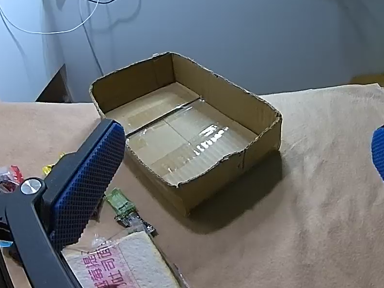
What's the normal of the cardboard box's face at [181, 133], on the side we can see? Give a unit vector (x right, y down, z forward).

x=-0.13, y=-0.69, z=-0.72

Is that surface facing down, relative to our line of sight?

No.

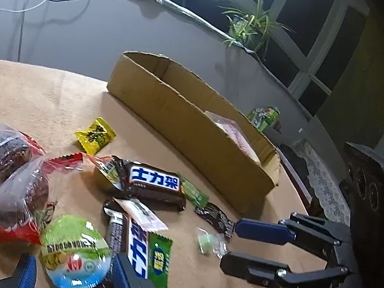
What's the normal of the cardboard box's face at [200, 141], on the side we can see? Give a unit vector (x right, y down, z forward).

x=-0.42, y=0.36, z=-0.83

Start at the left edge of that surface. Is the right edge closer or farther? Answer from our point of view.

Closer.

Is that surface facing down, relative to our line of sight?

Yes.

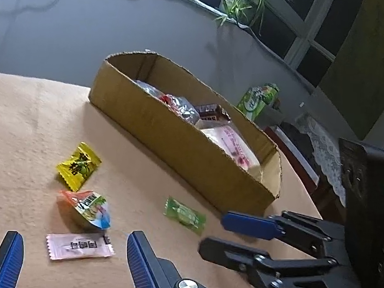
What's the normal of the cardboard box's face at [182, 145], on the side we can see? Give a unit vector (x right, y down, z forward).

x=-0.38, y=0.43, z=-0.82

